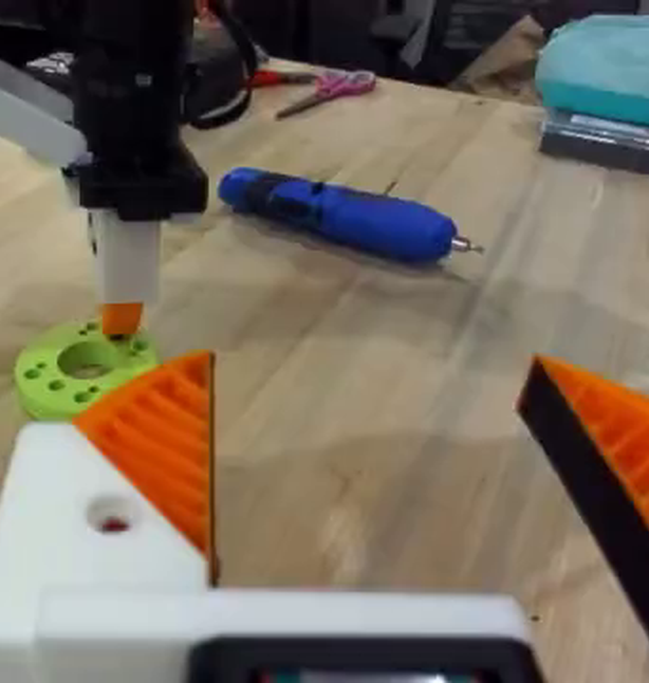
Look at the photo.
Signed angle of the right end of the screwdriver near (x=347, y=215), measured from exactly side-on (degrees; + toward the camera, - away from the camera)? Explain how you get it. Ends: right (x=481, y=250); left (x=220, y=181)
Axis, left to right (right, down, forward): [0.90, 0.33, -0.29]
Result: 19
